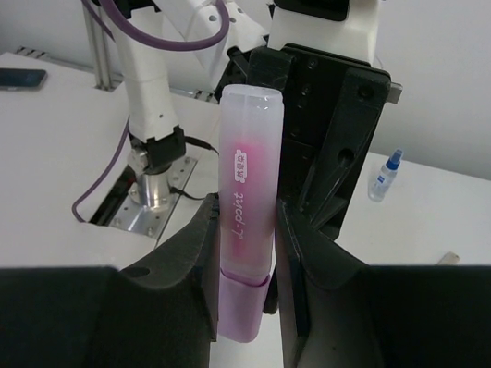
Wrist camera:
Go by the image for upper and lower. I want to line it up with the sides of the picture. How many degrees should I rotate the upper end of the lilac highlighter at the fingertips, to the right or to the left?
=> Turn it 2 deg left.
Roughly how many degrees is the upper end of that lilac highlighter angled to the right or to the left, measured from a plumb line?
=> 9 deg left.
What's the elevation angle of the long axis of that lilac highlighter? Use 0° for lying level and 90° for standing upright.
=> 70 deg.
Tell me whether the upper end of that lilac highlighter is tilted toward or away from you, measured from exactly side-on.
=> Toward.
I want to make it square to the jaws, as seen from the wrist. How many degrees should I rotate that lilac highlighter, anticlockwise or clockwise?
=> Turn it 3 deg anticlockwise.
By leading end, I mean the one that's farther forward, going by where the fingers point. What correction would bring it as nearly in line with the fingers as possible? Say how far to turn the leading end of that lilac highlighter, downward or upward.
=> Turn it 67 deg down.
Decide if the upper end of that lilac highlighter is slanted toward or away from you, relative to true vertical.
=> Away.
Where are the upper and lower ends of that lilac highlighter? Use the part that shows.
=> (252, 85) and (242, 342)
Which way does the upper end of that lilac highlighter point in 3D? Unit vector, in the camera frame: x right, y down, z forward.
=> [0.03, -0.85, -0.52]
